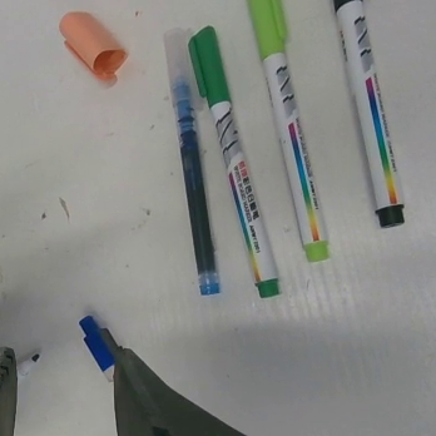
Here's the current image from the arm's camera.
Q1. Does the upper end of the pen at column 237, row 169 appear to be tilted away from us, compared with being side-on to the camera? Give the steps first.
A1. Ends: upper column 199, row 31; lower column 270, row 297
Axis, lower to upper (right, down, forward): (-0.25, -0.94, 0.24)
Result: yes

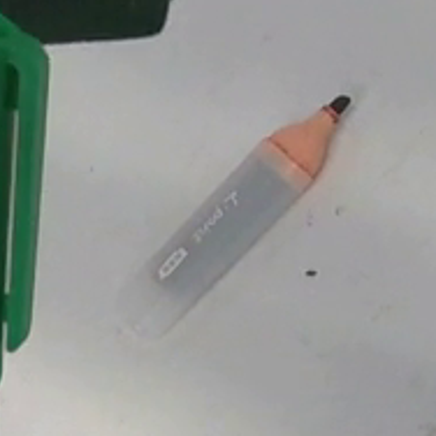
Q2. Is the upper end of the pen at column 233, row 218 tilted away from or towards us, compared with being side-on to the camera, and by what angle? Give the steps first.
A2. Ends: upper column 344, row 95; lower column 132, row 329
Axis, lower to upper (right, down, forward): (0.66, -0.75, -0.05)
Result: 2° towards

